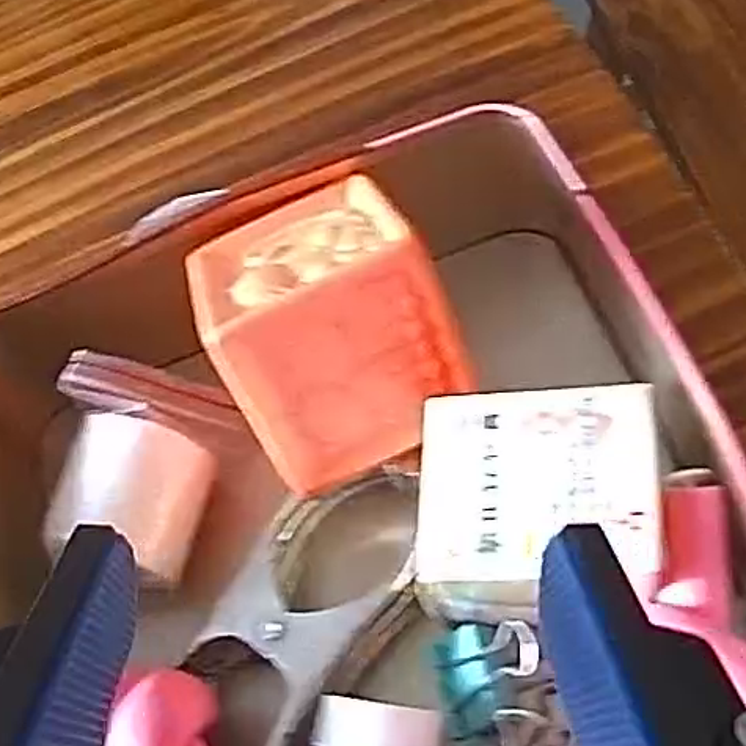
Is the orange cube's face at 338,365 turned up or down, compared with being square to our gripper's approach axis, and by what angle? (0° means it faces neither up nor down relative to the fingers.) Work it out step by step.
Normal (right, down, forward): x=0.21, y=0.46, z=-0.86
Fingers: x=-0.04, y=-0.33, z=0.94
Result: Down by 9°

